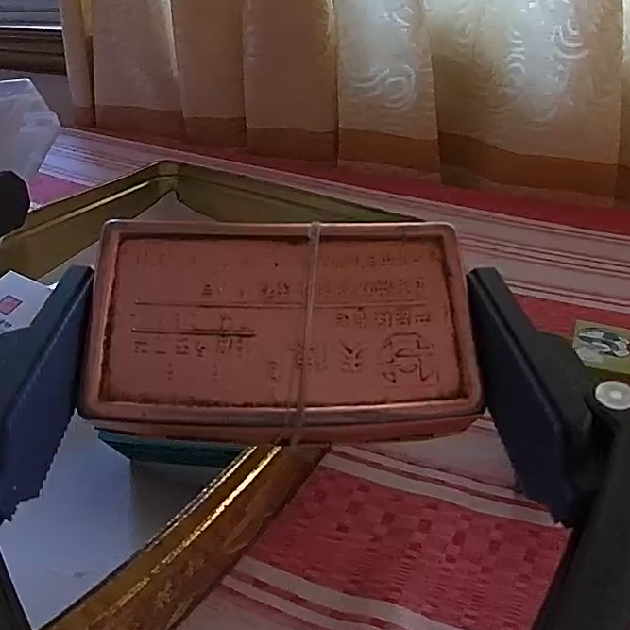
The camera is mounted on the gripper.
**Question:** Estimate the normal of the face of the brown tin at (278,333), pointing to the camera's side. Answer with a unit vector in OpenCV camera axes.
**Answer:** x=0.07, y=-0.37, z=-0.93

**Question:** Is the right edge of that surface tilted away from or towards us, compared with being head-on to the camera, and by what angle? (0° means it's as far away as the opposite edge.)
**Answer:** away by 1°

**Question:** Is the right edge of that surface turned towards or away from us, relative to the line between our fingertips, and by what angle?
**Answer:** away by 1°

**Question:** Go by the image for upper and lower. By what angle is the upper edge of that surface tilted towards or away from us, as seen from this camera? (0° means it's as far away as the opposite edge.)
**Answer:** away by 20°

